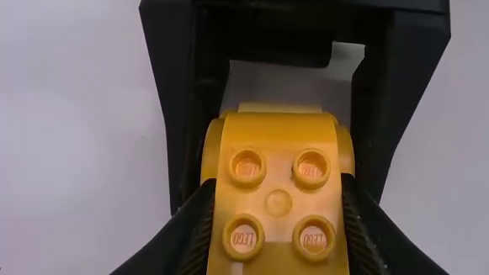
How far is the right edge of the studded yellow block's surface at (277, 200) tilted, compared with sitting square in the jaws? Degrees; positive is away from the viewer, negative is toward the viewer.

2

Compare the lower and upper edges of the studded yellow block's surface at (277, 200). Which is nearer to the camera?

lower

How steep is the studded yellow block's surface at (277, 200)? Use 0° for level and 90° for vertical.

4°

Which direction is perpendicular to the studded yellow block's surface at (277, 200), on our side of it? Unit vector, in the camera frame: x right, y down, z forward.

(-0.05, -0.35, -0.94)

